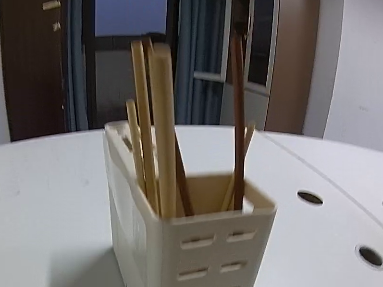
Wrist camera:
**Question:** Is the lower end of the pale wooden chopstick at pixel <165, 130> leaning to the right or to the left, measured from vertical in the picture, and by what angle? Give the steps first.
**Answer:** Ends: lower <170, 218>; upper <158, 44>
Result: 4 deg to the right

